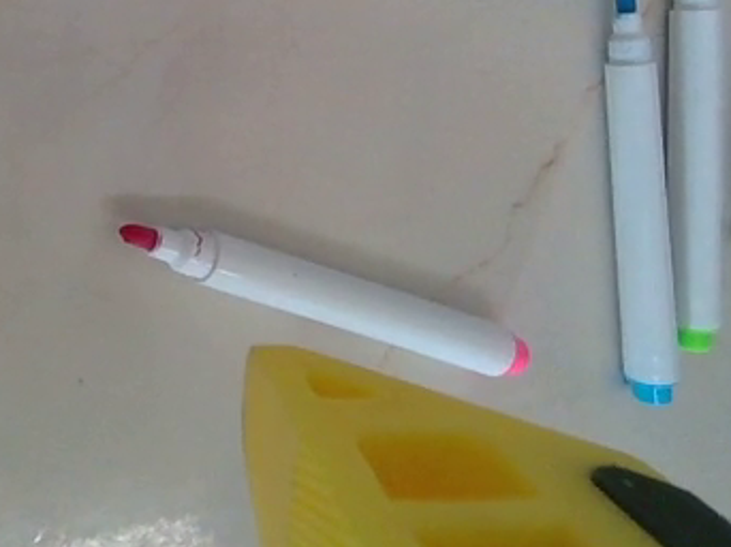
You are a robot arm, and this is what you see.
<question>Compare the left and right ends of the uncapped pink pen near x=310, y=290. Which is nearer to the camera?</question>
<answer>the left end</answer>
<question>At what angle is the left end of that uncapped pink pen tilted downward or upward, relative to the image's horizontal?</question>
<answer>18 deg upward</answer>
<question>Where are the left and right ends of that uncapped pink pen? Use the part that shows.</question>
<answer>x=119, y=227 and x=529, y=363</answer>
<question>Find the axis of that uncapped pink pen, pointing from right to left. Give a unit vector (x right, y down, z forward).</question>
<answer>x=-0.74, y=-0.24, z=-0.63</answer>
